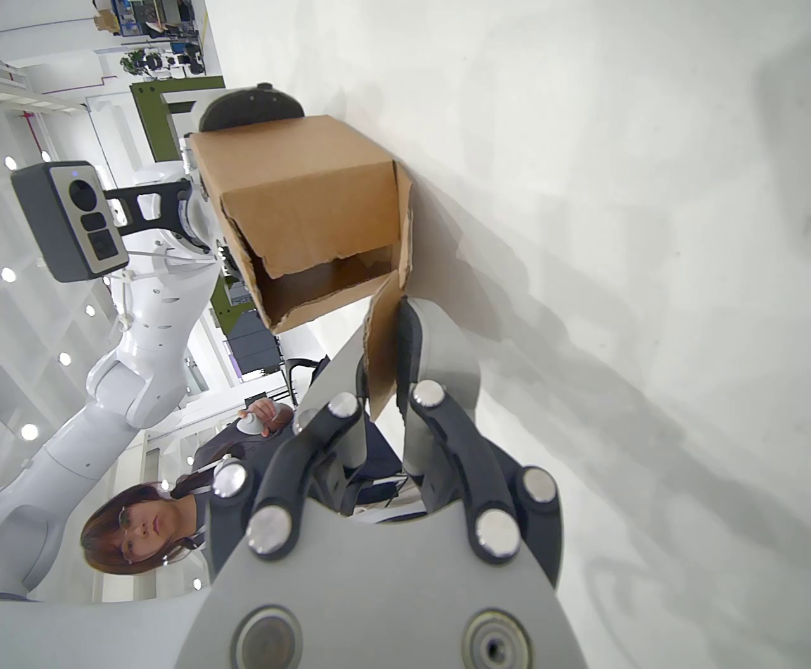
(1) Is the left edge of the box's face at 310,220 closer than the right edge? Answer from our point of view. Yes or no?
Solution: Yes.
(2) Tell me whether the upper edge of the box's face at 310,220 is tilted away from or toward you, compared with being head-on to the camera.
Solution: Toward.
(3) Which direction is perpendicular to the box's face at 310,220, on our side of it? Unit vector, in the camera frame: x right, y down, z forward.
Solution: [0.49, 0.50, -0.71]
